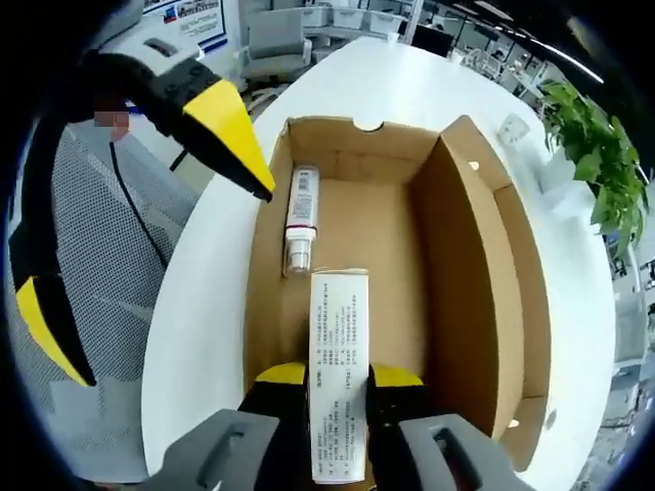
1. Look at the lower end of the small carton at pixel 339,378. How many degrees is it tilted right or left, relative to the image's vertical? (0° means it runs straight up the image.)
1° left
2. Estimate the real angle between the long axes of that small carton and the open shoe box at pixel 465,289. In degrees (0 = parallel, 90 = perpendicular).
2°
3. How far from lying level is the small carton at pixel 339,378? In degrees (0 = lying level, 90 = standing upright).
0°
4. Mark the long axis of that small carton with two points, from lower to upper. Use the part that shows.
337,484 and 341,269
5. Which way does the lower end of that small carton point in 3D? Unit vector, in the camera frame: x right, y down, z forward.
(-0.04, 0.90, -0.43)
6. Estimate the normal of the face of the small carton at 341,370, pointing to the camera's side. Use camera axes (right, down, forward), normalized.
(-0.01, -0.43, -0.90)
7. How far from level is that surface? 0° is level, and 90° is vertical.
2°
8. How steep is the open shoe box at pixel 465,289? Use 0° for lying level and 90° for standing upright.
2°
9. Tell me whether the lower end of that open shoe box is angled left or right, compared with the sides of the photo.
Right
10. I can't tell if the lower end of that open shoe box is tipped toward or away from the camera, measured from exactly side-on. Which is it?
Toward the camera
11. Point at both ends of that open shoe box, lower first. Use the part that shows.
466,440 and 423,143
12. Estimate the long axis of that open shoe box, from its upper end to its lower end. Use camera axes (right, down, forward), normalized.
(-0.03, 0.89, -0.46)
